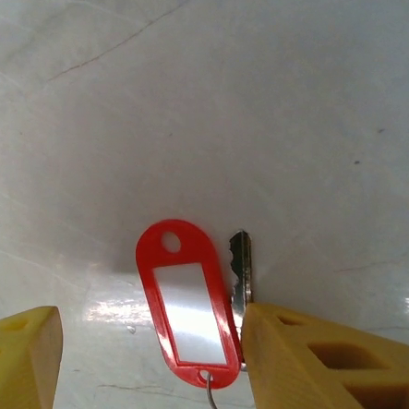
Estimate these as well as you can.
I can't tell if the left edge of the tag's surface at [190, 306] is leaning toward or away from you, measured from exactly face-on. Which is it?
away from me

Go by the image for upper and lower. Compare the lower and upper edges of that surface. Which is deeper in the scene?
the lower edge

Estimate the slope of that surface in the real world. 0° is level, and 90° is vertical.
2°

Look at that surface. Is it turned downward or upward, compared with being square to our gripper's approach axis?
upward

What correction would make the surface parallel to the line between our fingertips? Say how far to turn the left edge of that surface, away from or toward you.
turn it 21° toward me

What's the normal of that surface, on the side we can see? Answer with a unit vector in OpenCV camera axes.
[-0.22, 0.30, -0.93]

